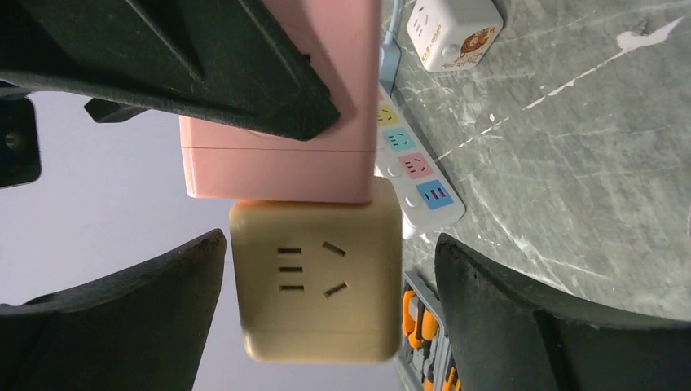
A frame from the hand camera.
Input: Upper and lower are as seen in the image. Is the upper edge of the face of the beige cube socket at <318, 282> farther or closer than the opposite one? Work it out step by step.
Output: Normal (right, down, forward): x=-0.04, y=0.24, z=-0.97
Result: Closer
